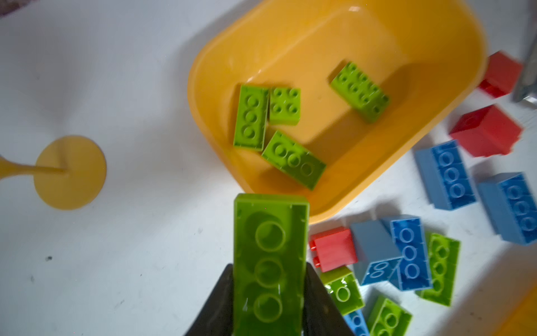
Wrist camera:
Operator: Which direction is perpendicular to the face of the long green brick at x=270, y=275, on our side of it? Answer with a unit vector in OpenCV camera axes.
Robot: (-0.01, -0.01, -1.00)
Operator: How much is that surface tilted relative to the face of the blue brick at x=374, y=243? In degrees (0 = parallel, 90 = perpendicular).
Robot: 51 degrees.
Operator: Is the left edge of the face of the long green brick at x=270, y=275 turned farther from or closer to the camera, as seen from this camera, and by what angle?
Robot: 0 degrees.
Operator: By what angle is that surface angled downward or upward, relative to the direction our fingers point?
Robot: 29 degrees up.
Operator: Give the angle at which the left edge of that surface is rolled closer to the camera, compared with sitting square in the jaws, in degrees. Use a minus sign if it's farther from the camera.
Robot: -1
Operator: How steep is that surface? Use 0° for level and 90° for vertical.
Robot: 4 degrees.
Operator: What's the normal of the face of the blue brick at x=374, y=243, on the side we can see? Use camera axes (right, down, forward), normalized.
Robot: (-0.09, -0.79, -0.61)
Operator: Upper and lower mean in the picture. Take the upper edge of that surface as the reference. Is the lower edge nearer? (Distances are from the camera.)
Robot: Yes.
